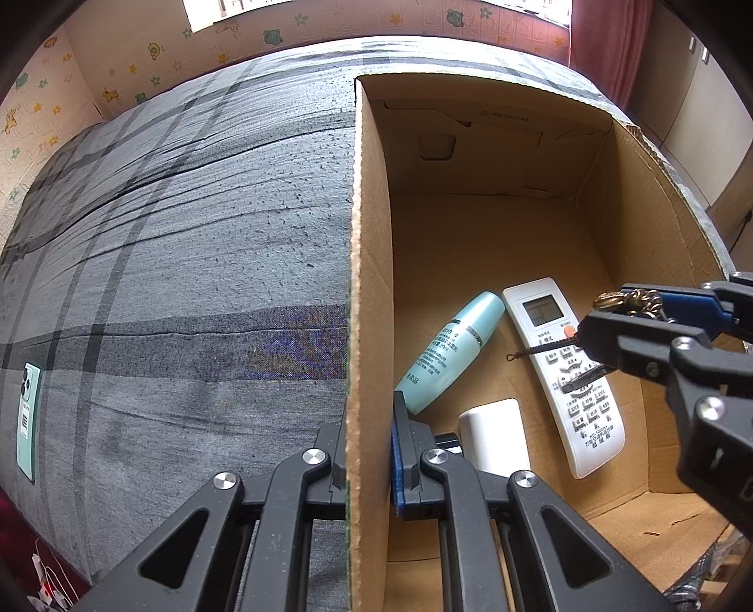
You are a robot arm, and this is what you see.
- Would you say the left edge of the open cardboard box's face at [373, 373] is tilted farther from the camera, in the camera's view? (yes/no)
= no
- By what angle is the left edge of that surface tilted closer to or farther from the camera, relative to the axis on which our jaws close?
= closer by 72°
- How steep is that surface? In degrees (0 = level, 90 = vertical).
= 77°
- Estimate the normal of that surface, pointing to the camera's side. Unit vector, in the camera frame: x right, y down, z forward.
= [0.96, -0.13, -0.25]
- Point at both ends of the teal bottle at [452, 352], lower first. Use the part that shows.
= [403, 406] and [498, 296]
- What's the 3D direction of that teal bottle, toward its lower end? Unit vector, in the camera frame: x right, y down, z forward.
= [-0.69, 0.69, -0.23]
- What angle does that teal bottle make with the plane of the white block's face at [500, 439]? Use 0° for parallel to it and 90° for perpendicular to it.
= 6°
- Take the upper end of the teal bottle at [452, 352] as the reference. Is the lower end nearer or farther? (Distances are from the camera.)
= nearer
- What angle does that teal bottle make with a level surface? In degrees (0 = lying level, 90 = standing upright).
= 4°
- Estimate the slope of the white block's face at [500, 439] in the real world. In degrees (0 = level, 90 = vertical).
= 4°
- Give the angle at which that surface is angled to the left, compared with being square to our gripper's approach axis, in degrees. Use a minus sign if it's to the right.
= 7
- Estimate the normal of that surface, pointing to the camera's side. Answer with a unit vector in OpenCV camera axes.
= [-0.06, -0.50, -0.86]
